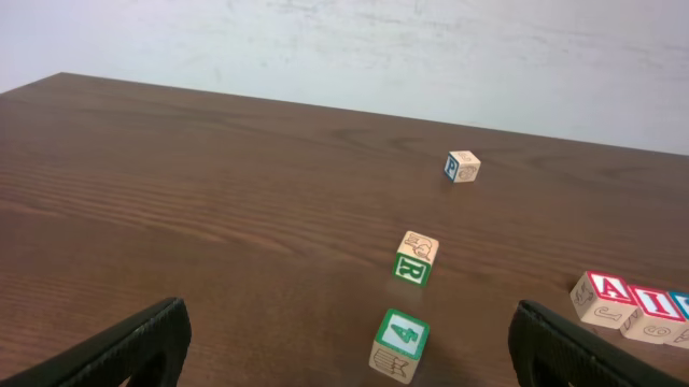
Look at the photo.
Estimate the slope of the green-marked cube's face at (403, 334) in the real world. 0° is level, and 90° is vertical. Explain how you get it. Normal (right, down, forward): (0.07, -0.80, -0.60)
Up: (0.09, -0.81, -0.58)
Result: 2°
